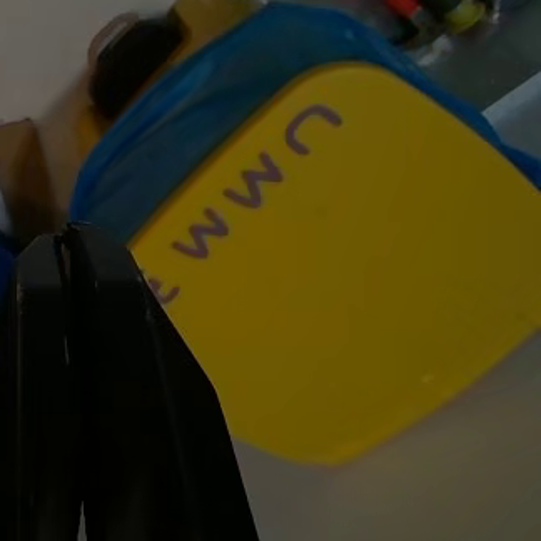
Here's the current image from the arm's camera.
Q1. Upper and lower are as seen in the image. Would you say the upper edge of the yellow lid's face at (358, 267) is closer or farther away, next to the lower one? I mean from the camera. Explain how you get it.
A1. Normal (right, down, forward): (0.28, 0.58, -0.76)
Result: Closer.

